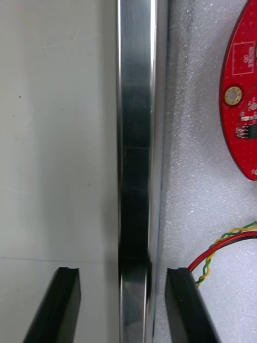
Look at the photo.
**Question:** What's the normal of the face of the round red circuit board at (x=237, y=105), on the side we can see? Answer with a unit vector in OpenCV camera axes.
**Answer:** (-0.04, 0.32, -0.95)

